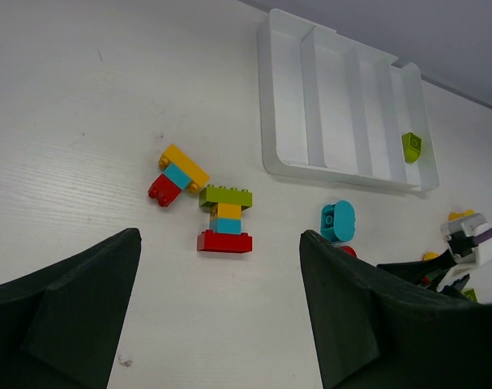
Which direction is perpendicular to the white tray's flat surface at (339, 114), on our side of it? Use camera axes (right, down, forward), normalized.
[0.42, -0.24, -0.87]

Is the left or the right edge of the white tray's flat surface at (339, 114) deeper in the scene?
right

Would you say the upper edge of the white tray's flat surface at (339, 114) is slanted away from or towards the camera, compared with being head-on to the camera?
away

